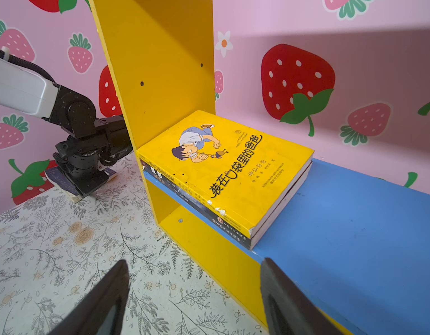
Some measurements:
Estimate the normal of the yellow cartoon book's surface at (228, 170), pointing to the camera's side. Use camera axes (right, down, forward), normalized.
(-0.08, -0.76, -0.65)
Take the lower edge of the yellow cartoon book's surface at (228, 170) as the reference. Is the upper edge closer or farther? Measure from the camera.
farther
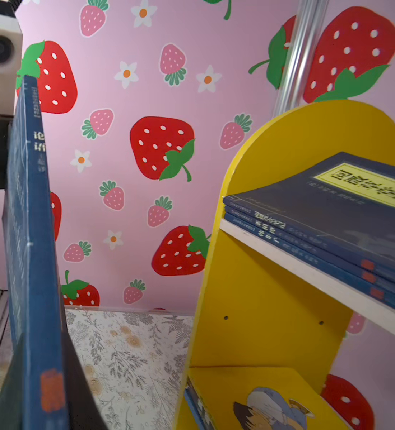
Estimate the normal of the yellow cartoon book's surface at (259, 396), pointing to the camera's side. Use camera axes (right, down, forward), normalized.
(0.08, -0.93, -0.36)
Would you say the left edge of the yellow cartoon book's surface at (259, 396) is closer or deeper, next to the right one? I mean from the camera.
closer
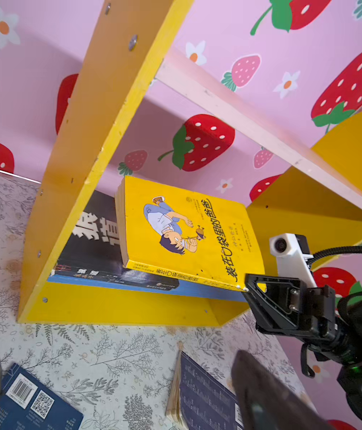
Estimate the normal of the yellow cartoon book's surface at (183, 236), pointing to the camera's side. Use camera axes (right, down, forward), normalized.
(0.46, -0.57, -0.68)
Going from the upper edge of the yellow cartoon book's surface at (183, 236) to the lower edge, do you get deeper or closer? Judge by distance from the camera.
closer
